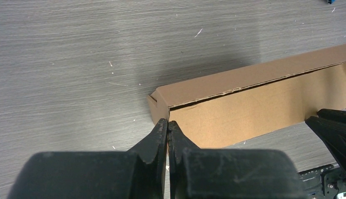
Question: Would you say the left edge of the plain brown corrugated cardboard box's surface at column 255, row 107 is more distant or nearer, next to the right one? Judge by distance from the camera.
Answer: Nearer.

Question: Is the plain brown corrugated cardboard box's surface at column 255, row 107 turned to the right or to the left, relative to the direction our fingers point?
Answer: Right.

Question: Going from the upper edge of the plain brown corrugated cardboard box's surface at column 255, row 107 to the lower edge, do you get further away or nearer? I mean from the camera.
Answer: Further away.

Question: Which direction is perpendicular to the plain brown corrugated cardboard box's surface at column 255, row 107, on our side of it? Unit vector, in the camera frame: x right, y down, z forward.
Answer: (0.22, 0.15, -0.96)

